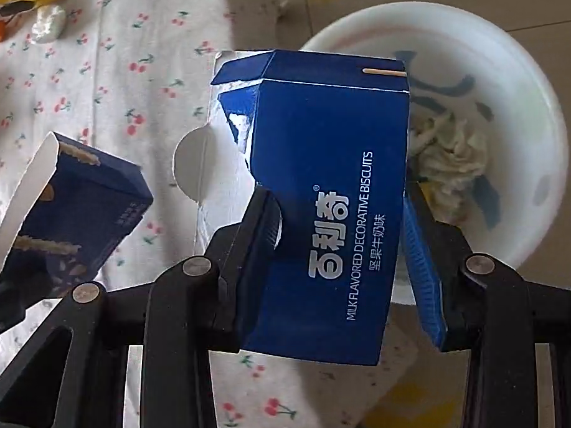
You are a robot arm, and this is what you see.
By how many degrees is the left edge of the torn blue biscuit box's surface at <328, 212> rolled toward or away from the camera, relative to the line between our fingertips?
away by 3 degrees
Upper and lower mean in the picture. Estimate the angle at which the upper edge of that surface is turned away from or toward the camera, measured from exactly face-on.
toward by 7 degrees
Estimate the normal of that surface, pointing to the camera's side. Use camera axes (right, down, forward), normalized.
(-0.19, 0.12, -0.97)
